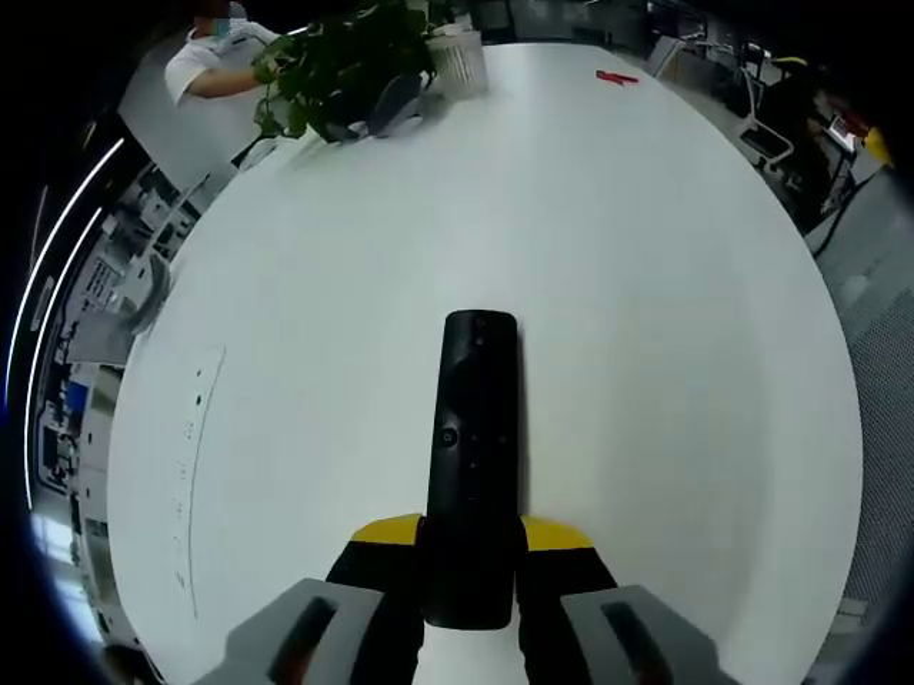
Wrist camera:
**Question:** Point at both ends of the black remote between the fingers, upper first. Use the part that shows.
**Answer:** (483, 310) and (461, 628)

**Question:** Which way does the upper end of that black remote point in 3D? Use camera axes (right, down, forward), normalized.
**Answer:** [0.09, -0.85, 0.52]

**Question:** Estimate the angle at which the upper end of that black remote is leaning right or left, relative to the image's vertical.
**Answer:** Right by 4°.

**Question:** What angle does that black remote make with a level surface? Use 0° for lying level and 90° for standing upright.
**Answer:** 6°.

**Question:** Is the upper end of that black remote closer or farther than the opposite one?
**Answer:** Farther.

